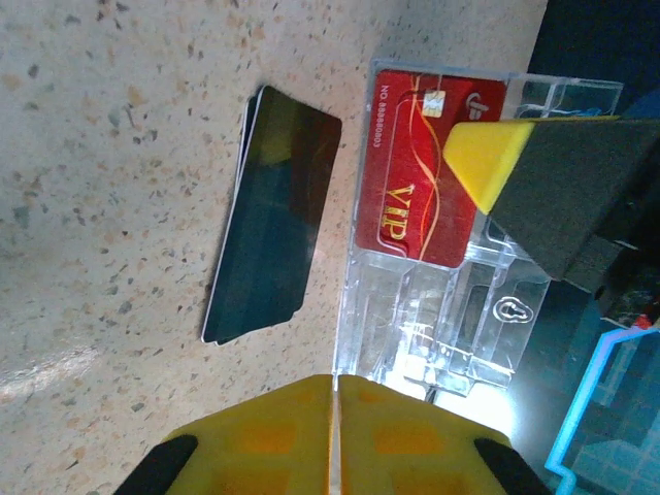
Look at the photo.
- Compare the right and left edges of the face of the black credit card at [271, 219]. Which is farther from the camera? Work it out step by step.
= Normal (right, down, forward): [0.85, 0.31, -0.43]
Result: right
